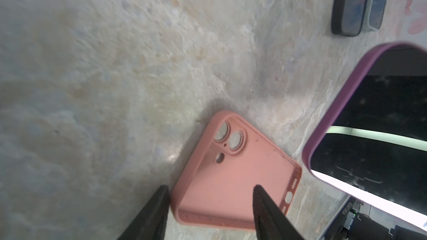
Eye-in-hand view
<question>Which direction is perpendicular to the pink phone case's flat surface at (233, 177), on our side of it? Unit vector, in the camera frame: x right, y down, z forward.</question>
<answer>[0.57, 0.25, -0.79]</answer>
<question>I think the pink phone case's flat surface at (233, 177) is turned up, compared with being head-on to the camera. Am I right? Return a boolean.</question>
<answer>false</answer>
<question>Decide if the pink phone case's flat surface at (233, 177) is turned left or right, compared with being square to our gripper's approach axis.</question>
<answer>right</answer>
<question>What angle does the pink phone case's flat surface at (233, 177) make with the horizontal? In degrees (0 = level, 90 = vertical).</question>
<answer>0°</answer>
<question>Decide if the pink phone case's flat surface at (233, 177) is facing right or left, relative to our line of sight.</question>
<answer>right</answer>
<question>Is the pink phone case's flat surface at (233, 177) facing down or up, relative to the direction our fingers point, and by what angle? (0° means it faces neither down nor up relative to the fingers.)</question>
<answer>15° up</answer>
